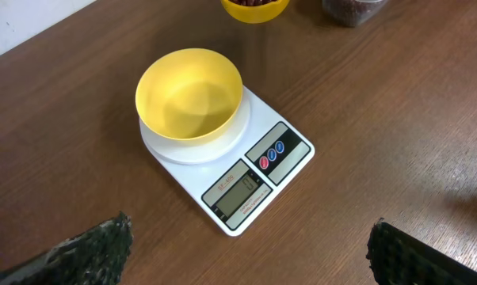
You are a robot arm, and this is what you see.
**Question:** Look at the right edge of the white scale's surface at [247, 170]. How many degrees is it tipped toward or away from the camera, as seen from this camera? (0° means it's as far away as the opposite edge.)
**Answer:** away by 2°

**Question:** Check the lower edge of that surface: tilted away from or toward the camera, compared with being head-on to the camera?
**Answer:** toward

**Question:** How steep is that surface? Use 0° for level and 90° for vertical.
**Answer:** 6°

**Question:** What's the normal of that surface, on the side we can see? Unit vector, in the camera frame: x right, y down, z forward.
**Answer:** (0.00, -0.32, -0.95)

